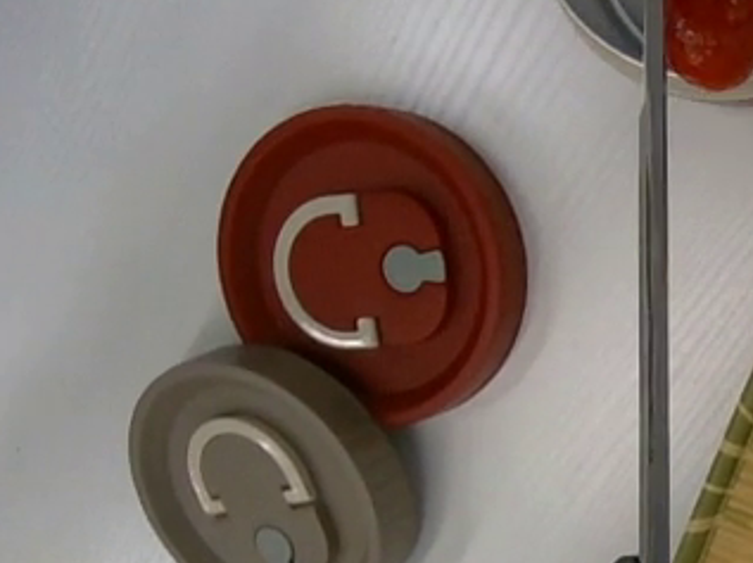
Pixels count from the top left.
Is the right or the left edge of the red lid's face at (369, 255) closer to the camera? right
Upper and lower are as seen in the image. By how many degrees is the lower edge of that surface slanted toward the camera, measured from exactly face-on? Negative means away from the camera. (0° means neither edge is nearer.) -4
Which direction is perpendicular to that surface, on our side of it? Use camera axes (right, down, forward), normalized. x=-0.56, y=0.08, z=-0.82
